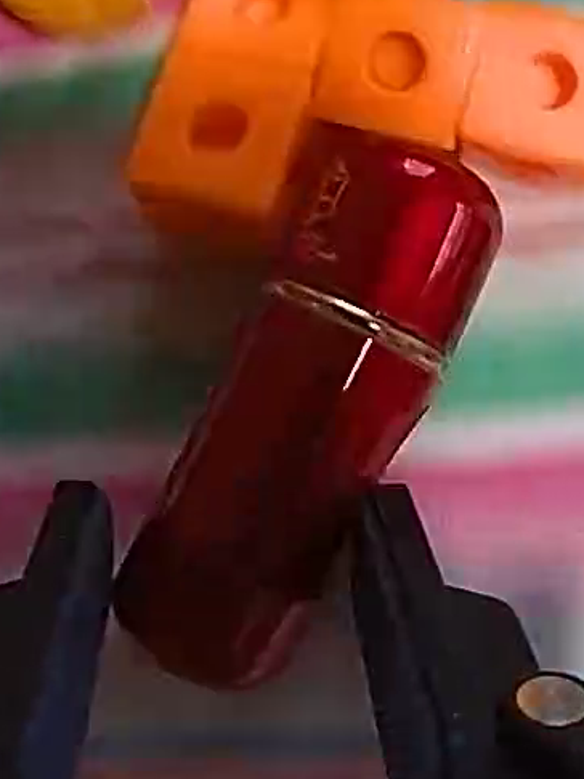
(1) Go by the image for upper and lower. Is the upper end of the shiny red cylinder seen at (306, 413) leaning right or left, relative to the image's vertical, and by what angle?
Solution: right by 26 degrees
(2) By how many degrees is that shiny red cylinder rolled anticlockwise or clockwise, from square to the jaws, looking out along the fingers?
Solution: clockwise by 25 degrees
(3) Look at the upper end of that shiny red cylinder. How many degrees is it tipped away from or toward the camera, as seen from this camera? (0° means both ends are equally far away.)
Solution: toward the camera by 9 degrees
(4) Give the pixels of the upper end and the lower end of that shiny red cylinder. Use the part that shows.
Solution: (430, 147) and (175, 674)
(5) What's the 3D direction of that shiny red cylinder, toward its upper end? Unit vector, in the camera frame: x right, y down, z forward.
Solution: (0.43, -0.90, -0.12)
